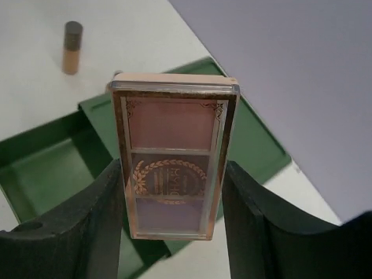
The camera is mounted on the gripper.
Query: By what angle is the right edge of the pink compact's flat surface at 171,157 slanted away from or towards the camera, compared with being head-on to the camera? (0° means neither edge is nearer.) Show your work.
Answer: Normal (right, down, forward): x=-0.01, y=0.63, z=-0.78
Result: 4 degrees towards the camera
